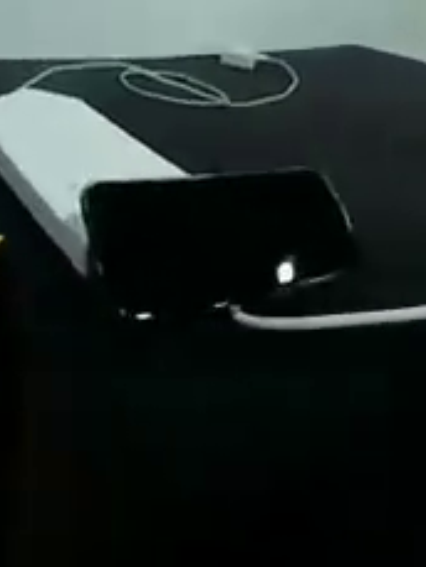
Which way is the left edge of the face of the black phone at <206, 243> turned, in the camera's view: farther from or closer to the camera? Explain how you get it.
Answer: Normal (right, down, forward): x=0.47, y=-0.24, z=-0.85
Result: closer
